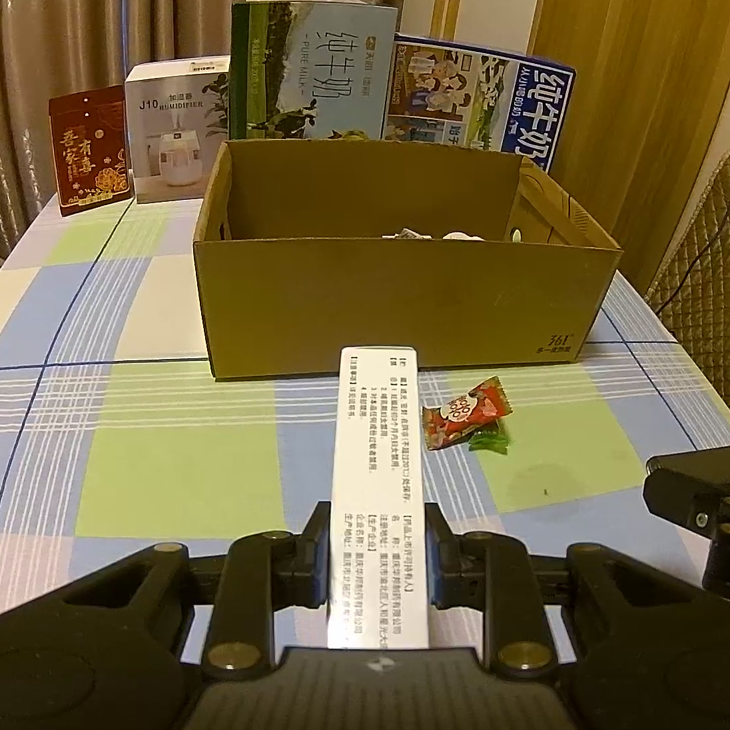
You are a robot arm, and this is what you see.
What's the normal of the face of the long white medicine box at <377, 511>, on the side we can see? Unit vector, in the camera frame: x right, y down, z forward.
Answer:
x=0.00, y=-0.65, z=-0.76
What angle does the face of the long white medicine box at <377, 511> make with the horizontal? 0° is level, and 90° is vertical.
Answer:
8 degrees
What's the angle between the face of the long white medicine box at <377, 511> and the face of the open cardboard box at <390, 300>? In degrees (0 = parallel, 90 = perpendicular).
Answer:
86 degrees
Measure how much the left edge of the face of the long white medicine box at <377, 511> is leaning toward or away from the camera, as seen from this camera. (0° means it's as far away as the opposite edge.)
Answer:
toward by 1 degree
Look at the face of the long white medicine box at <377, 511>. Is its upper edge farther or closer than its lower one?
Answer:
farther
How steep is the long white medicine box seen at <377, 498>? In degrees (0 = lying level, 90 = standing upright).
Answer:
6 degrees
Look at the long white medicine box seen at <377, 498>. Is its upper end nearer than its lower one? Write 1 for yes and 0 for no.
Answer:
0
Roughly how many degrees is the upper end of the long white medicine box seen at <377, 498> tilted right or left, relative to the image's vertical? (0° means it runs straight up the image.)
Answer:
left by 1 degree
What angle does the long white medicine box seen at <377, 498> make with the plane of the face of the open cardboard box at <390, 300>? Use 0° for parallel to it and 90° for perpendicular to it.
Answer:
80 degrees
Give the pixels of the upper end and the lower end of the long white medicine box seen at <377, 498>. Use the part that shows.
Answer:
<374, 346> and <380, 649>
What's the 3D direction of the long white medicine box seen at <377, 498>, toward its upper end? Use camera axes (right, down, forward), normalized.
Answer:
x=0.00, y=-0.76, z=0.65
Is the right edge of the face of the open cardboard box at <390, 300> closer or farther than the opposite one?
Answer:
farther
